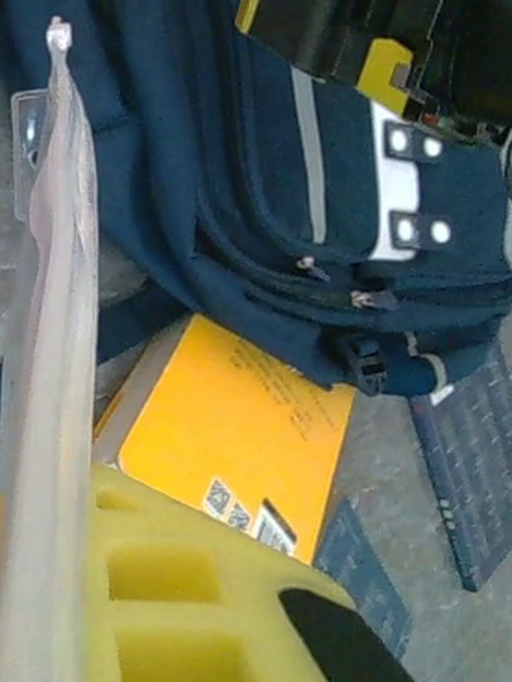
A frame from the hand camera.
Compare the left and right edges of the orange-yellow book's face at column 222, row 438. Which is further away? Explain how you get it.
Normal (right, down, forward): x=0.78, y=-0.18, z=-0.60
Result: right

